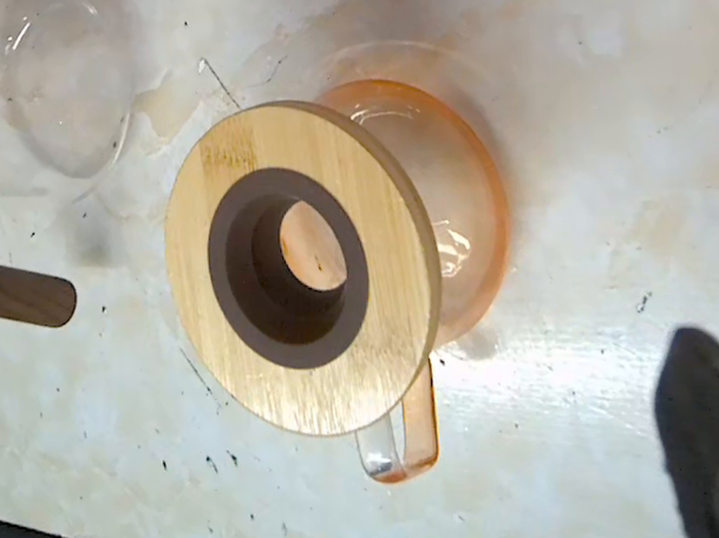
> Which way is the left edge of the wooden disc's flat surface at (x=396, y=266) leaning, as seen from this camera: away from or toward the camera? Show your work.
Normal (right, down, forward): (-0.40, 0.30, -0.86)
Result: Away from the camera.
